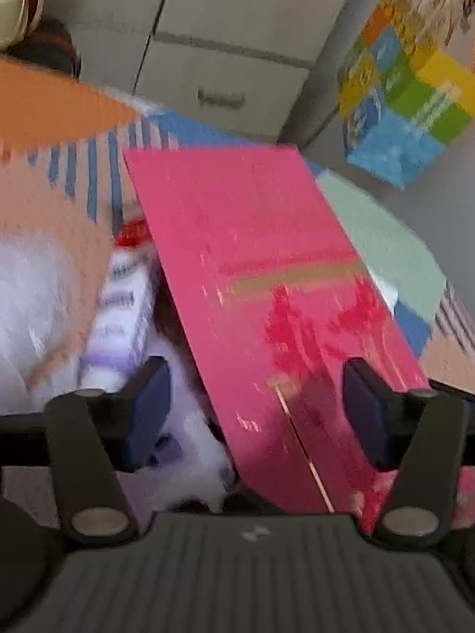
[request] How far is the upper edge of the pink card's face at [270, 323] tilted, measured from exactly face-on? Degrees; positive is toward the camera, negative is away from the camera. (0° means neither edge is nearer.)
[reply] -31
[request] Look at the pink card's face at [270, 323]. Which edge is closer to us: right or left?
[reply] the left edge
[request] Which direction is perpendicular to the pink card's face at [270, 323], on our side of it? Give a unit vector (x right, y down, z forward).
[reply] [0.31, -0.50, -0.81]
